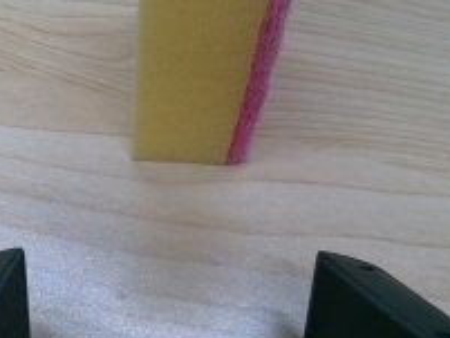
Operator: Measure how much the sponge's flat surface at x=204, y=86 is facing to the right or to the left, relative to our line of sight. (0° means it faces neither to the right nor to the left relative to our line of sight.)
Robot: 0°.
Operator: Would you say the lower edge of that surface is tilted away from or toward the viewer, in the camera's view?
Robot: Away.
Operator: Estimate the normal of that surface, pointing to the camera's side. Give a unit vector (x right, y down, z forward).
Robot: (0.01, 0.76, -0.65)
